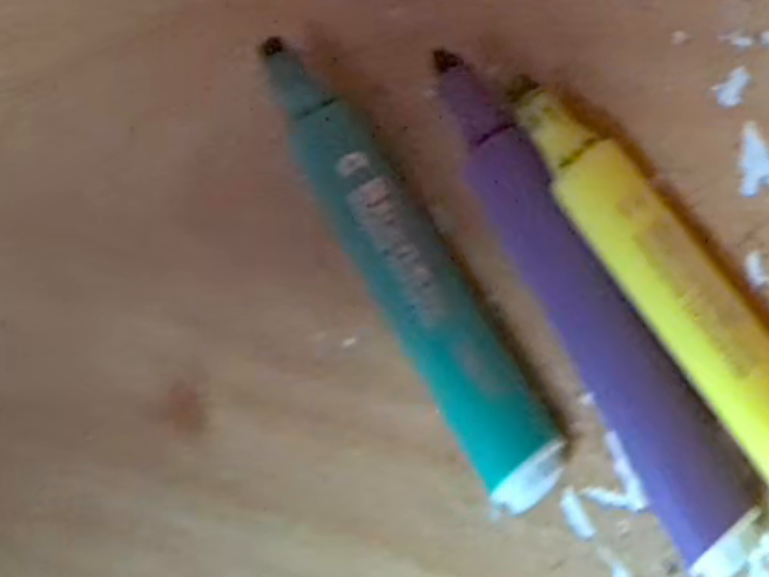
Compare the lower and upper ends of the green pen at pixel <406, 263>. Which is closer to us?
the lower end
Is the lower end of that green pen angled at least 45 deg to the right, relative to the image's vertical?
nope
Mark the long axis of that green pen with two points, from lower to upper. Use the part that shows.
<545, 493> and <272, 38>
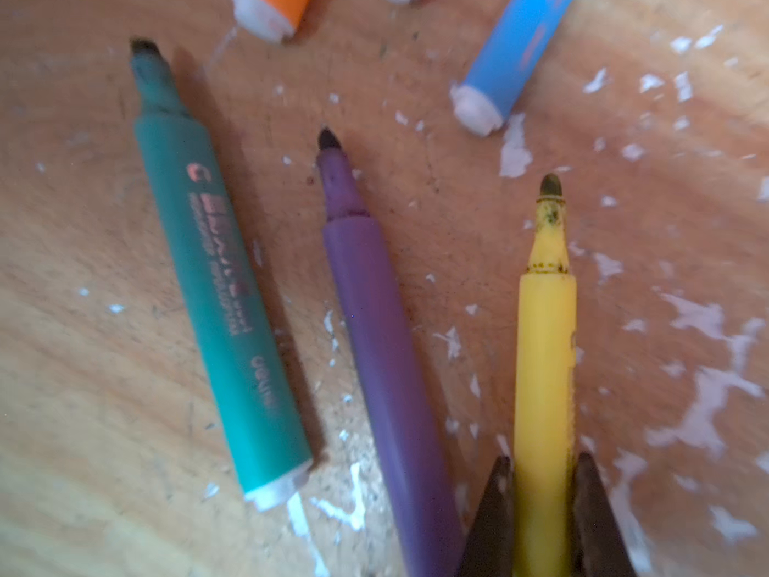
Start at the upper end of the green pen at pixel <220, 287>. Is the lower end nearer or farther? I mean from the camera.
nearer
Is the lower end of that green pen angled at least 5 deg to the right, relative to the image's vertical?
yep
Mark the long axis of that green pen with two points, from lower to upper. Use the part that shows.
<287, 500> and <142, 38>
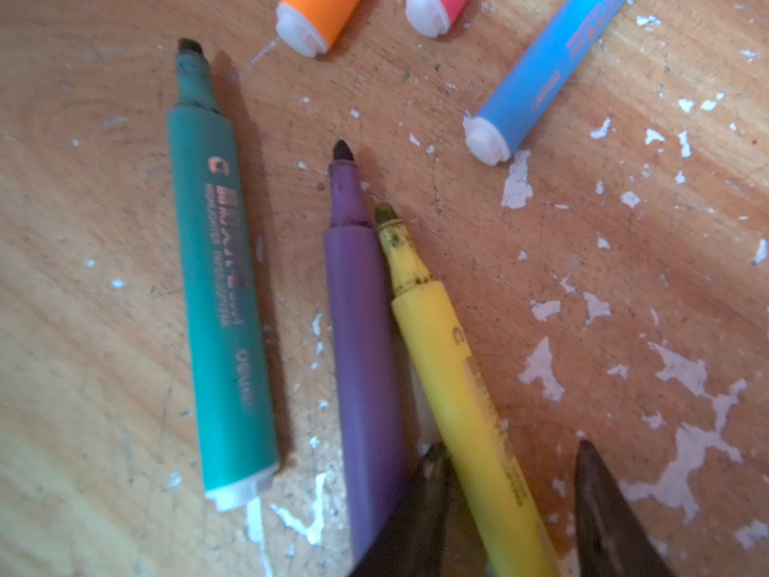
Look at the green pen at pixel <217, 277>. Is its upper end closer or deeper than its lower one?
deeper
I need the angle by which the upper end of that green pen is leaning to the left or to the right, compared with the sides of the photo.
to the left by 7 deg
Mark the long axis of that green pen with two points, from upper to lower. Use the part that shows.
<188, 39> and <246, 503>
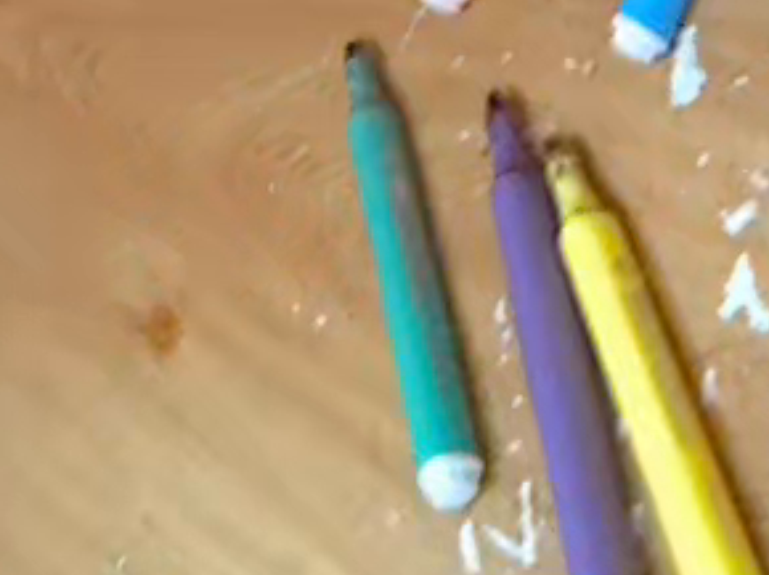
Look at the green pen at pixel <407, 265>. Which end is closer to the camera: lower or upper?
the lower end
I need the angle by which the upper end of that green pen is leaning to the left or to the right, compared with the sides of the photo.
to the left by 12 deg
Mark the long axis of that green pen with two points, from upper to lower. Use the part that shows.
<358, 41> and <460, 510>
